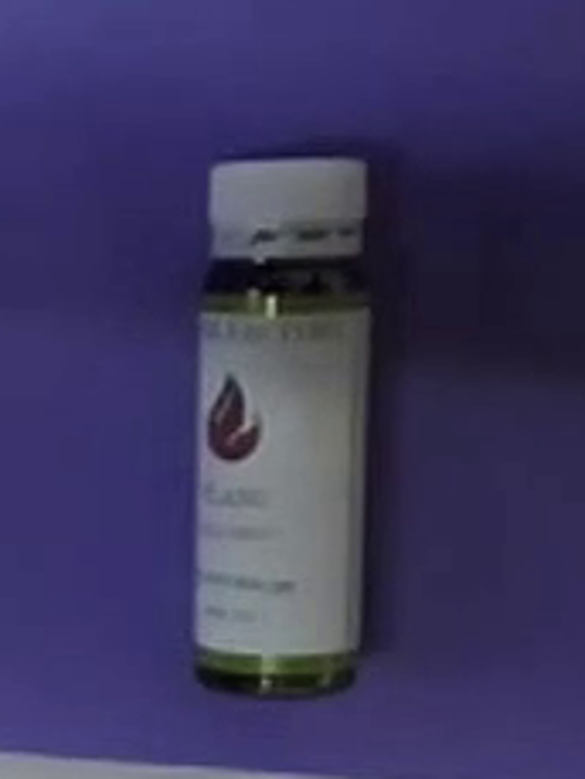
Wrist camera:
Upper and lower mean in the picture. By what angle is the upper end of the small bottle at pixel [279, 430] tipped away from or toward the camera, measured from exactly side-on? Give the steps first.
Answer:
Ends: upper [291, 158]; lower [267, 696]
Axis, lower to upper (right, down, forward): (0.03, -1.00, -0.06)
Result: toward the camera by 4 degrees
